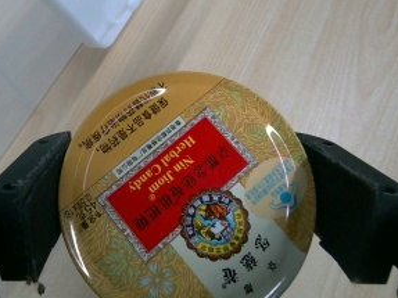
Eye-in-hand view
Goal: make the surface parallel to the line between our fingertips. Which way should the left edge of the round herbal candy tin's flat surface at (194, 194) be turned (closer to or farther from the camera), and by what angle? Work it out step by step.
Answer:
Normal (right, down, forward): x=0.13, y=-0.15, z=-0.98
Line between the fingertips: x=0.99, y=0.00, z=0.15
Result: Turn it 1° closer to the camera.
